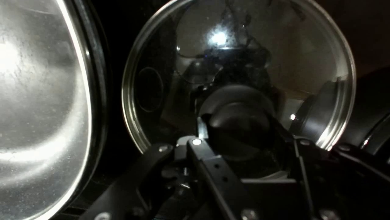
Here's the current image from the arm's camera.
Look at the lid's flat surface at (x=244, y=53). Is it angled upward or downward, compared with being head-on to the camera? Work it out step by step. Normal (right, down, forward): x=-0.06, y=0.39, z=-0.92
Result: Down
